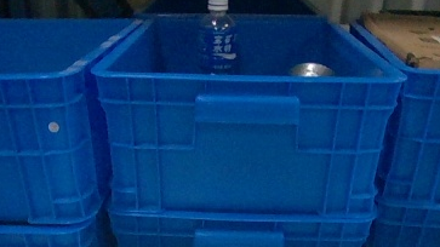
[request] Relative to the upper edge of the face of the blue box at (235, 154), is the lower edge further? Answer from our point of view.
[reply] yes
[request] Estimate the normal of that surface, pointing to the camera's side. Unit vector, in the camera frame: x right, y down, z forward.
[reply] [-0.01, 0.36, -0.93]
